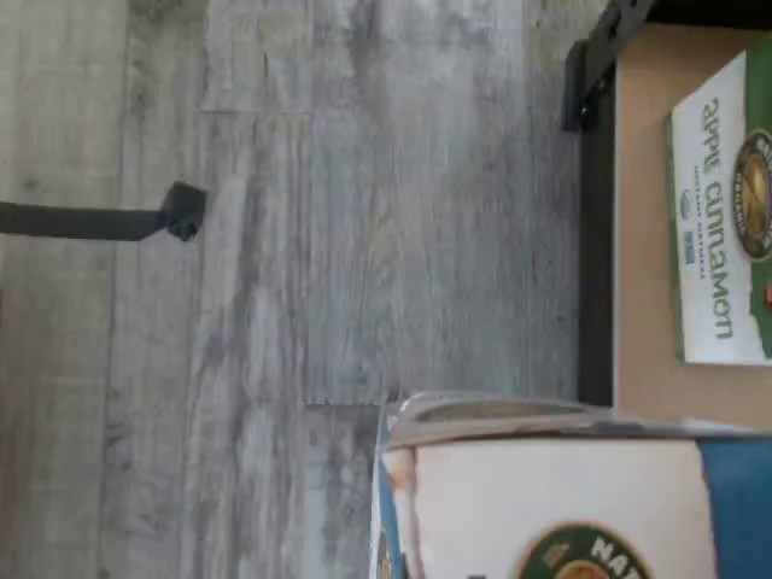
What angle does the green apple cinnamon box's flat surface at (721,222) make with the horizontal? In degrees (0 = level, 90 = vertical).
88 degrees

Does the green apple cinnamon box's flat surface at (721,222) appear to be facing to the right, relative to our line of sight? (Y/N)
N

